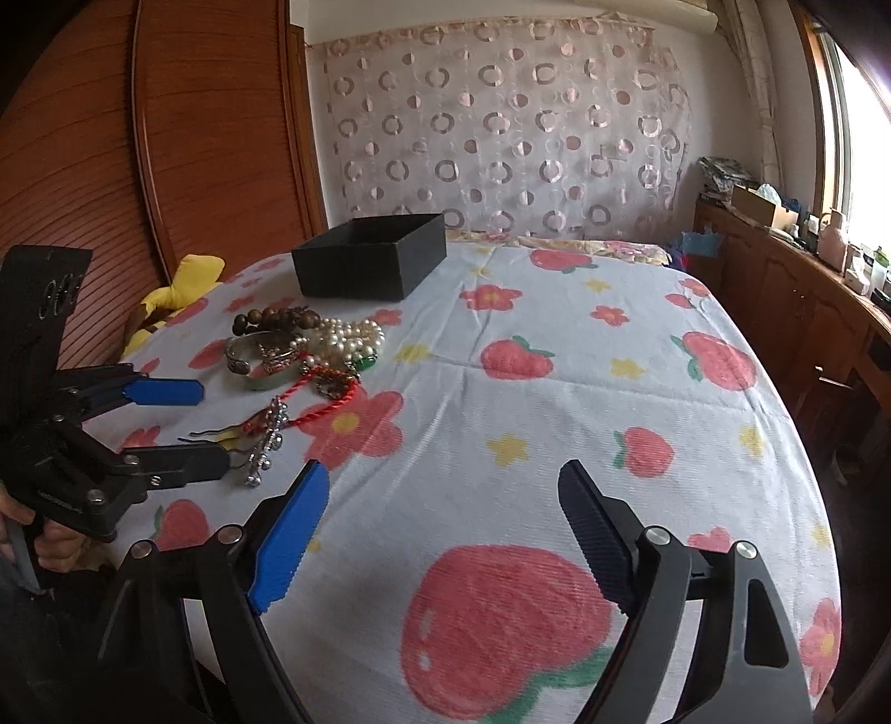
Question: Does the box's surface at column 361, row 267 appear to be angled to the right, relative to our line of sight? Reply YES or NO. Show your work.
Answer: Normal (right, down, forward): (-0.30, 0.57, -0.76)
Result: NO

